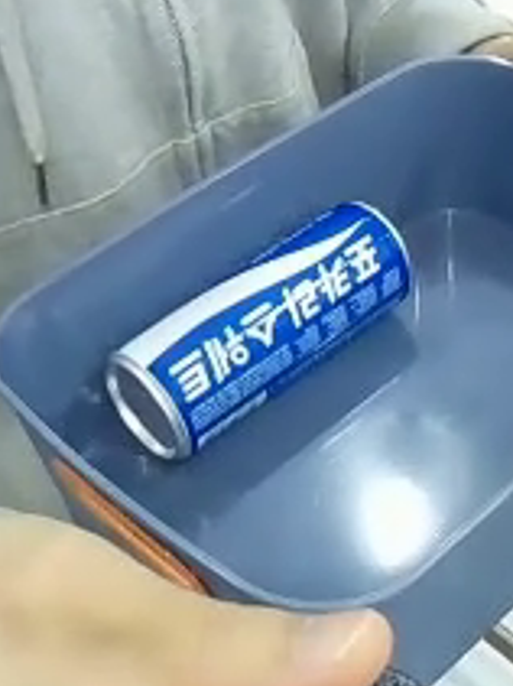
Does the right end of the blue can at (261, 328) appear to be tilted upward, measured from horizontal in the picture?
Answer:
Yes
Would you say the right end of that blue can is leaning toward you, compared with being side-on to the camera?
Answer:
No
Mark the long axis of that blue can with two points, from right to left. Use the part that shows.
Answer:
(400, 237) and (124, 423)
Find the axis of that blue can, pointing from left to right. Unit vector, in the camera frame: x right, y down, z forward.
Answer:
x=0.74, y=-0.50, z=0.45
